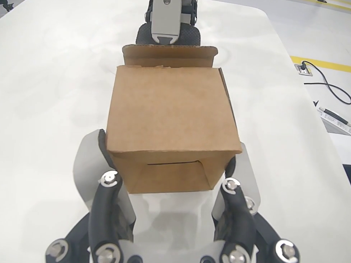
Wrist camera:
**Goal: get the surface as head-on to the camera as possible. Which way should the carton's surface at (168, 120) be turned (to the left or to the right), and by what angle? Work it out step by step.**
Normal (right, down, forward): (0.03, -0.59, -0.81)
Result: 0 deg

